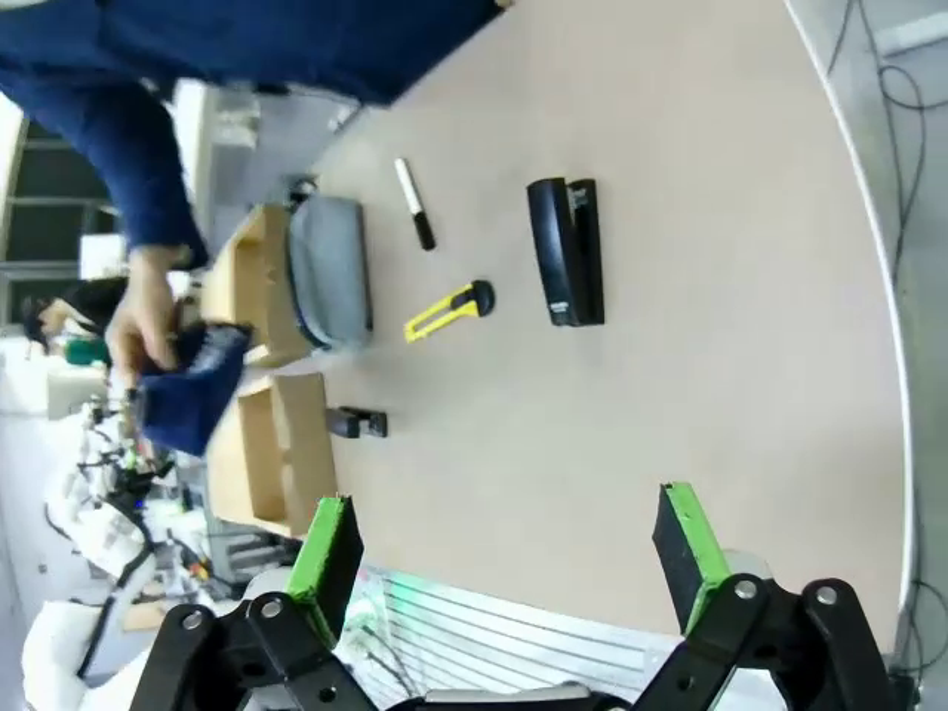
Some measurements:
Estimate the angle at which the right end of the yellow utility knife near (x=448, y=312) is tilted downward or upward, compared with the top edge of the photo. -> Upward by 26°.
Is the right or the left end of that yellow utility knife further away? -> The left end.
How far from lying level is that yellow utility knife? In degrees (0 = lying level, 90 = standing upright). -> 3°.
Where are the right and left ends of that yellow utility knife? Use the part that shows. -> (x=493, y=289) and (x=403, y=334)
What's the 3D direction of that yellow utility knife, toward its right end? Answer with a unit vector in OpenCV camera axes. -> x=0.60, y=-0.22, z=-0.77
